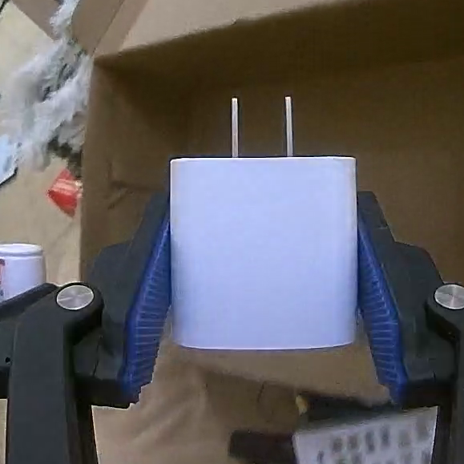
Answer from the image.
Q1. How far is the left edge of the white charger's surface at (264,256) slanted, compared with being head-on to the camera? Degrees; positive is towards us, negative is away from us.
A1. -2

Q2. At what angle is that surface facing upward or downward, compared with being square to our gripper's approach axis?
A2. Upward by 31 degrees.

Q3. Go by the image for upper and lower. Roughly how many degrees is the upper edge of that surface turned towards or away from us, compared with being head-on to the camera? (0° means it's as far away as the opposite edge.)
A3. Towards us by 4 degrees.

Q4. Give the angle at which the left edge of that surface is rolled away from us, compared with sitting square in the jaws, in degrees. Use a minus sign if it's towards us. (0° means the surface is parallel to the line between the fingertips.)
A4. 2

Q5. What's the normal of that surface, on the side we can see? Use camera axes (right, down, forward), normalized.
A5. x=-0.11, y=0.03, z=-0.99

